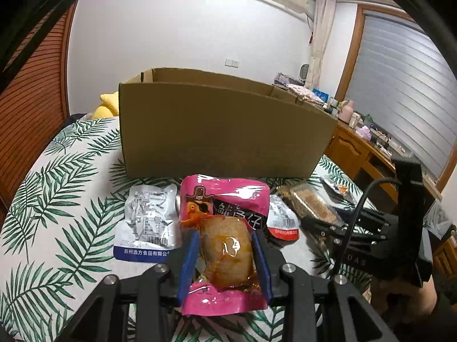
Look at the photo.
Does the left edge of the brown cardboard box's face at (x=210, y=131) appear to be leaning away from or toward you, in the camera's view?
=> Toward
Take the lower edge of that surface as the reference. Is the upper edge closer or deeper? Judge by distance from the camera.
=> Closer
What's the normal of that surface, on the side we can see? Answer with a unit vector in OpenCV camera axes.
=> [0.25, 0.64, -0.72]
